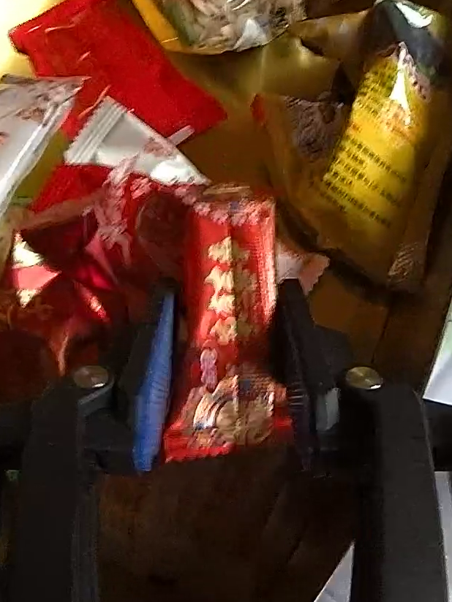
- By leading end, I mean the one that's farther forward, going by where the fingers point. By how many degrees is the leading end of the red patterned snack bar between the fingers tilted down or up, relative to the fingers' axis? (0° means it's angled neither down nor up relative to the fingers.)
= Up by 51°
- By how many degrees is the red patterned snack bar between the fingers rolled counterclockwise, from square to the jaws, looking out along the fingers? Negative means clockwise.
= -1
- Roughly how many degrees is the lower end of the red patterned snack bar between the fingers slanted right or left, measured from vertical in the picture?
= Left by 1°
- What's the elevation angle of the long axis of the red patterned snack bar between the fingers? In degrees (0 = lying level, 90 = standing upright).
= 3°
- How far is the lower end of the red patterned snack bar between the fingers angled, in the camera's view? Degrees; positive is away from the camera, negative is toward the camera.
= -6
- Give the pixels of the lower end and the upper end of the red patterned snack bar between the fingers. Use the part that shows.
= column 224, row 466 and column 230, row 186
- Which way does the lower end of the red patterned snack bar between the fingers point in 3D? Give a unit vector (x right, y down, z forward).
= x=-0.02, y=0.99, z=-0.15
